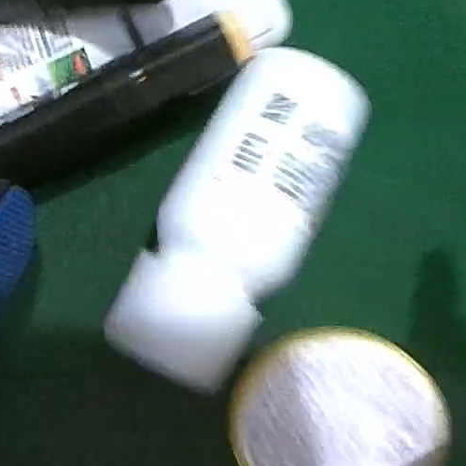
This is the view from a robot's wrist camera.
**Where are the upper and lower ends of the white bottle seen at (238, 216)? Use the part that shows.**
(320, 58) and (153, 370)

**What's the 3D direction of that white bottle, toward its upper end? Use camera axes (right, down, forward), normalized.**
(0.46, -0.88, 0.12)

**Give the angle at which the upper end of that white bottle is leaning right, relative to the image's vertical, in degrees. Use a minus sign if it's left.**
28

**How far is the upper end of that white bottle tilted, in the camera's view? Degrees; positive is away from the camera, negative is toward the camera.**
9

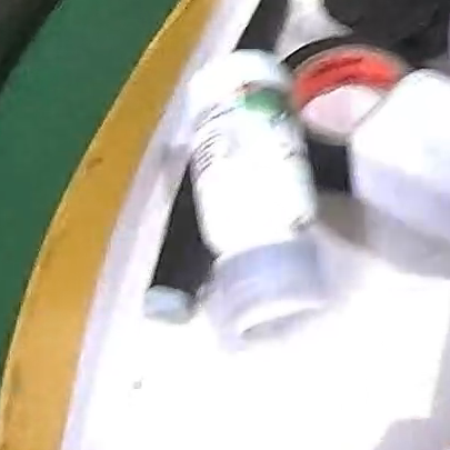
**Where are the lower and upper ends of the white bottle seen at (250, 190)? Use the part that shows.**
(275, 329) and (236, 50)

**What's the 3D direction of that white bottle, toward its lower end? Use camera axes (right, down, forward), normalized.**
(0.13, 0.94, -0.32)

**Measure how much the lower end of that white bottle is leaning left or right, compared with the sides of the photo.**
8° right

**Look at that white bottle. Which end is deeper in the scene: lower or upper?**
the upper end

